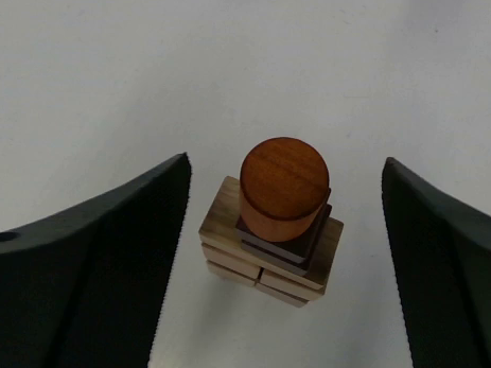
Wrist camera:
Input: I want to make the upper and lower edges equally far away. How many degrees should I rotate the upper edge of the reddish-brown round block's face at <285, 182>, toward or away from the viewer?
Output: Turn it toward the viewer by 13 deg.
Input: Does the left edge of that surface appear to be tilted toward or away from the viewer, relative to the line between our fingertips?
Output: Toward.
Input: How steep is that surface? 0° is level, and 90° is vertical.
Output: 7 deg.
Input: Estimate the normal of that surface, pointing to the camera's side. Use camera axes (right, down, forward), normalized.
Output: [0.02, -0.23, -0.97]
